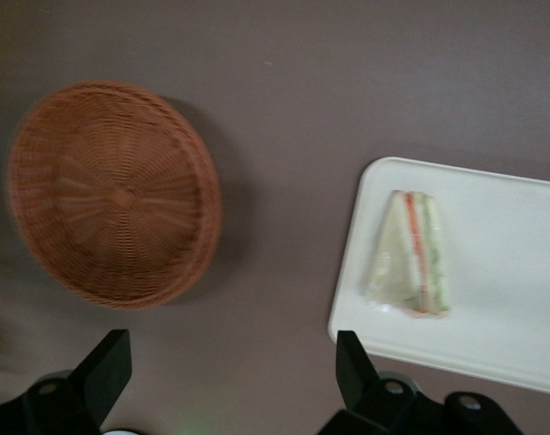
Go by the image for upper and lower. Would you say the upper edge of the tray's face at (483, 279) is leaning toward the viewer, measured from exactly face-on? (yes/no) Yes
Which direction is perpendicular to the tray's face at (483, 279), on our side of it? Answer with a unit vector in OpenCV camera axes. (-0.12, 0.23, -0.97)
